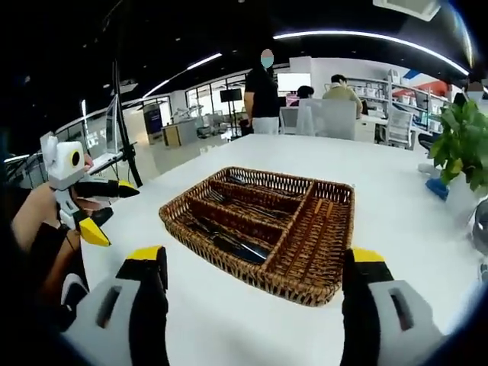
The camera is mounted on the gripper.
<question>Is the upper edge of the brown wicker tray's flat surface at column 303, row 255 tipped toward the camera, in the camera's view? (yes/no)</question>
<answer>no</answer>
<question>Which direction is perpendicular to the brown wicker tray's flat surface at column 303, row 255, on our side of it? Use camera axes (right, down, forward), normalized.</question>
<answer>[-0.13, -0.87, -0.47]</answer>
